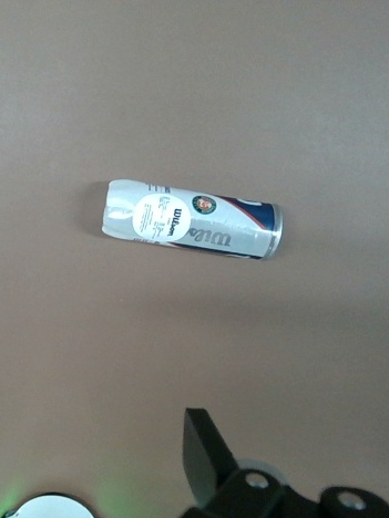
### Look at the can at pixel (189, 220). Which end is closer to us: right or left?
Left.

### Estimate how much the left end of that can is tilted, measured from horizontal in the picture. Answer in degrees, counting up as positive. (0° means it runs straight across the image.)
11

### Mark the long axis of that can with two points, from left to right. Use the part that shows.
(105, 204) and (281, 238)

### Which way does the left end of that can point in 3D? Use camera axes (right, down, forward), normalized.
[-0.95, -0.19, -0.24]

